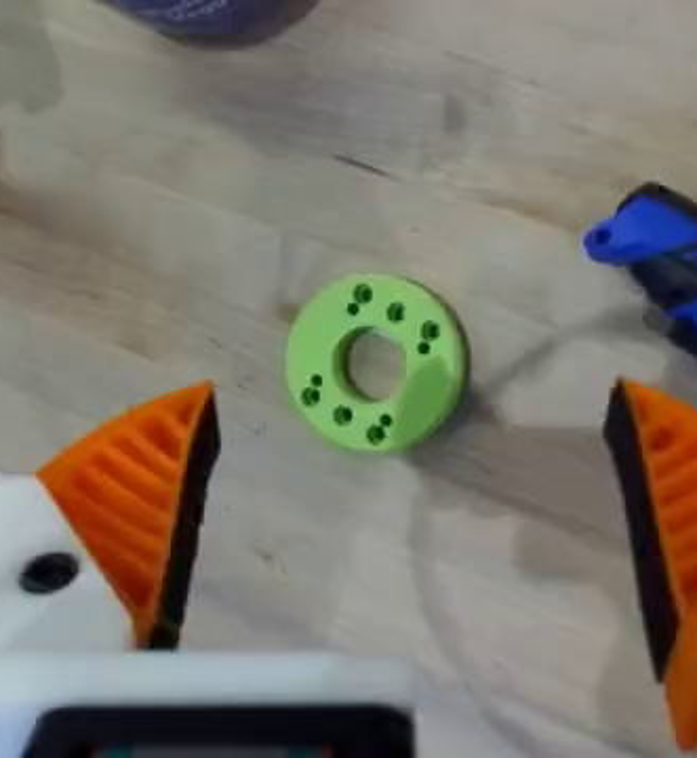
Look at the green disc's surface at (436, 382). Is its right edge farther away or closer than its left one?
closer

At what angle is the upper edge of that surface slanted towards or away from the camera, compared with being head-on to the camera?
2 deg towards

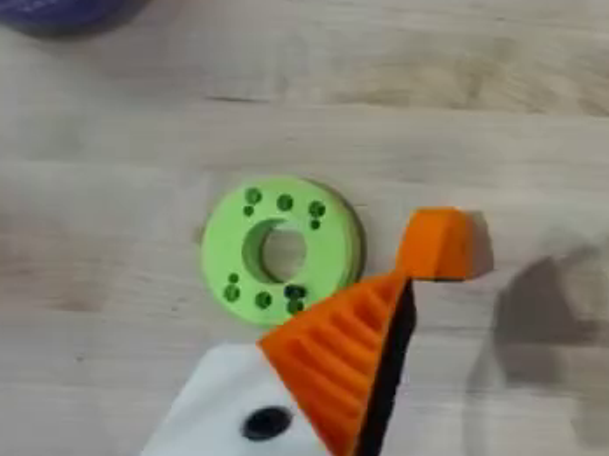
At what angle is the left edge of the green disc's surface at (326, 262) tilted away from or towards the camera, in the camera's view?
23 deg away

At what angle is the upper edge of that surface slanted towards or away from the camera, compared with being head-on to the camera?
3 deg away

